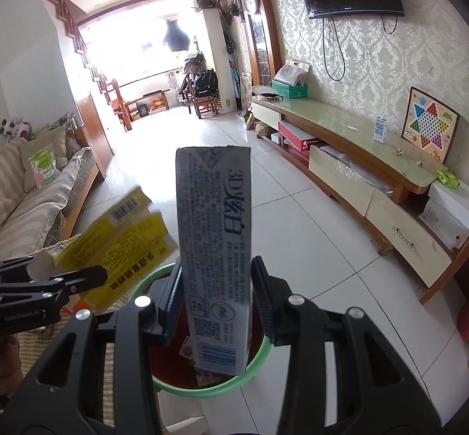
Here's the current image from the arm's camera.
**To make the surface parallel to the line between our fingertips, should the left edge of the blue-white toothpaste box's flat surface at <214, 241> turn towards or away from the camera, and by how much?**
turn it 15° towards the camera

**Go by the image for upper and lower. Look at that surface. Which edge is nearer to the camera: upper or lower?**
upper

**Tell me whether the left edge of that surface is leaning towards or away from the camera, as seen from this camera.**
away

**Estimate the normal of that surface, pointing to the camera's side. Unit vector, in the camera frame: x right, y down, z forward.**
(-0.18, 0.21, -0.96)

